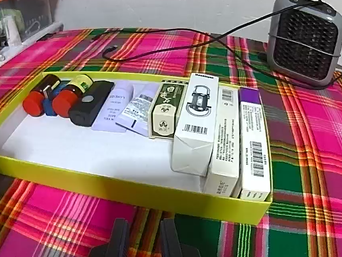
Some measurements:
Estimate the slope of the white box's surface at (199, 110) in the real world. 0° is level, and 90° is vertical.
4 degrees.
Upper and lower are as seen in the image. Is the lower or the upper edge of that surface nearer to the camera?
Lower.
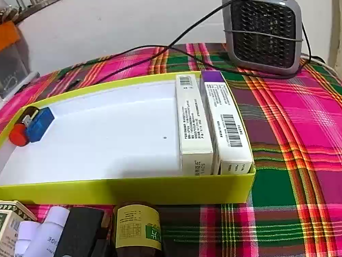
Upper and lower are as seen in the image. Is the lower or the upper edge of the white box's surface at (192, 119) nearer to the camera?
Lower.
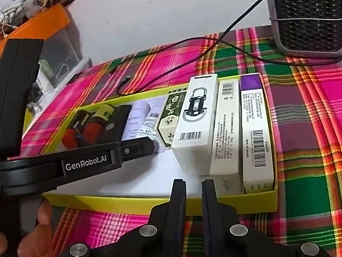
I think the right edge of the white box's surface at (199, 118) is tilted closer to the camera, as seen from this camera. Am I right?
Yep.
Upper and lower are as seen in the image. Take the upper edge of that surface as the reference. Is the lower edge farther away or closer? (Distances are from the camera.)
Closer.
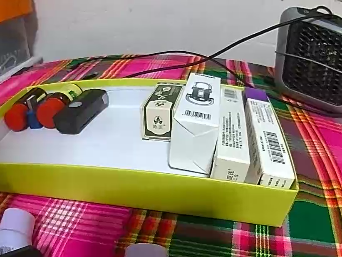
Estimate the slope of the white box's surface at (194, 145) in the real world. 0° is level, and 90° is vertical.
90 degrees.
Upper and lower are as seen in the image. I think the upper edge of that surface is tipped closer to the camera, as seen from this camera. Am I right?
Yep.
